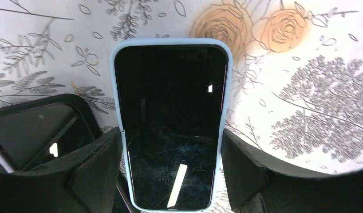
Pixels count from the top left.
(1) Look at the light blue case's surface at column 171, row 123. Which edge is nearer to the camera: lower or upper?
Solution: the upper edge
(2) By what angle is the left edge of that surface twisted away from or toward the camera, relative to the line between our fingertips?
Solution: 0°
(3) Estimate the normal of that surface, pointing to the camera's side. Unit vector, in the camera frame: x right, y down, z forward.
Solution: x=0.02, y=0.42, z=-0.91
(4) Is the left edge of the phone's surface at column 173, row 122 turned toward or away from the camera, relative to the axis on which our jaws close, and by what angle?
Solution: 0°
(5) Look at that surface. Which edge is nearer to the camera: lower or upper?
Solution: the upper edge
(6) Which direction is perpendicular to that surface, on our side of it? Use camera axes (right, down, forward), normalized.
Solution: x=0.02, y=0.42, z=-0.91
